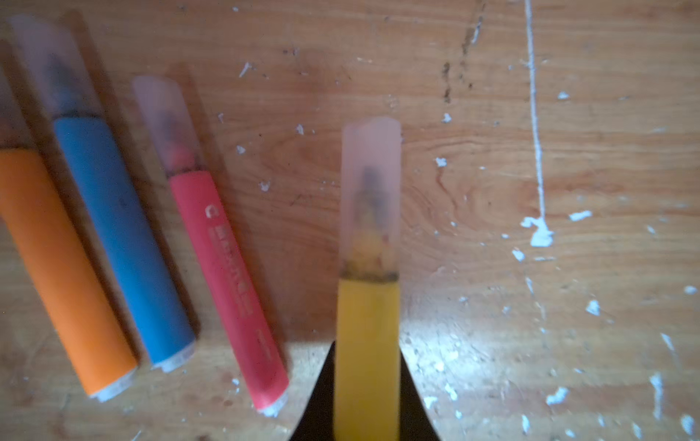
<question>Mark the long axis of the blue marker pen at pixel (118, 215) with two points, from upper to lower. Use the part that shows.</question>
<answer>(43, 17) and (176, 368)</answer>
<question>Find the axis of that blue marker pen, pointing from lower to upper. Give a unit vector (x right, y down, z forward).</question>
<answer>x=-0.33, y=-0.94, z=-0.07</answer>
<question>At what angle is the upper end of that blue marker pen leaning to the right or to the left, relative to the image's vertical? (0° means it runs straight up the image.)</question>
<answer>21 degrees left</answer>
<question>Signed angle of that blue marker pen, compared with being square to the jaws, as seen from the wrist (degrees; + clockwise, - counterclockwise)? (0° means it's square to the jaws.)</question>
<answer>-21</answer>
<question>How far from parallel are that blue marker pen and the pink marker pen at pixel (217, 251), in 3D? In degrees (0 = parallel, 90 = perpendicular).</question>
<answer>1 degree</answer>
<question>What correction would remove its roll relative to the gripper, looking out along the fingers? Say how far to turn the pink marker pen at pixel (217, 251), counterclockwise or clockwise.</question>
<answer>turn it 21 degrees CW</answer>
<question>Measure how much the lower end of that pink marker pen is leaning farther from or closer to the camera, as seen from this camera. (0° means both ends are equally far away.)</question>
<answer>2 degrees farther</answer>
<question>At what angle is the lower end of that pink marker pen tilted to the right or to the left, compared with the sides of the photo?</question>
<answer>21 degrees right</answer>
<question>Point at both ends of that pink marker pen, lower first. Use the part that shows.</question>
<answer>(279, 412) and (151, 75)</answer>
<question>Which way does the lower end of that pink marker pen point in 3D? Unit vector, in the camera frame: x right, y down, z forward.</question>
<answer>x=0.34, y=0.94, z=0.10</answer>
